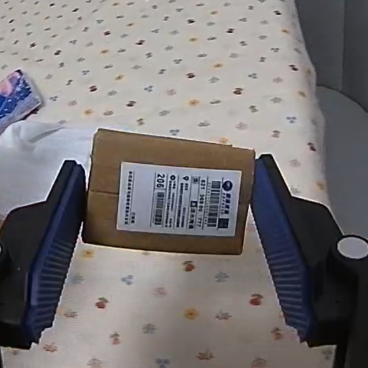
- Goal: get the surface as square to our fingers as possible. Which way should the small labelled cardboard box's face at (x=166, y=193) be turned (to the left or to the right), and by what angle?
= Turn it 4 deg to the left
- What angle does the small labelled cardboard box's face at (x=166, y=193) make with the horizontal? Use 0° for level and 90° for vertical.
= 42 deg
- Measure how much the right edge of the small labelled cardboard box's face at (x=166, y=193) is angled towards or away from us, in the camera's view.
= 4 deg away from us
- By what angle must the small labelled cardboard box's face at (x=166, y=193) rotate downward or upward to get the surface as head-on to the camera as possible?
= Turn it 4 deg upward
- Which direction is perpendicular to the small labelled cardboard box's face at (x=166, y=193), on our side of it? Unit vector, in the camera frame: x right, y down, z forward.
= (0.11, 0.05, -0.99)
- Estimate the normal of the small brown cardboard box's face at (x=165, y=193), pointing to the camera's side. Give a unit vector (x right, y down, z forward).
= (0.11, 0.05, -0.99)
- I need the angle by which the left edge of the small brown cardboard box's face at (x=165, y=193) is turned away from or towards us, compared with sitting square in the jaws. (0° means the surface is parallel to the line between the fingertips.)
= 4 deg towards us
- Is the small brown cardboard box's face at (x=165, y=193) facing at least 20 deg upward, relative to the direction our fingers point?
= Yes
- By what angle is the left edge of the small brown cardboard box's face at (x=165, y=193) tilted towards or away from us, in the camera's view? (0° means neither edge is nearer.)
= 4 deg towards us
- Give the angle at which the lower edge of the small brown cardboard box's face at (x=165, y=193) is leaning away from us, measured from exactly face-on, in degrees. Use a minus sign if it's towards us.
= 4
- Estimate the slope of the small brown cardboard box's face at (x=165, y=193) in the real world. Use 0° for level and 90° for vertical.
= 42 deg
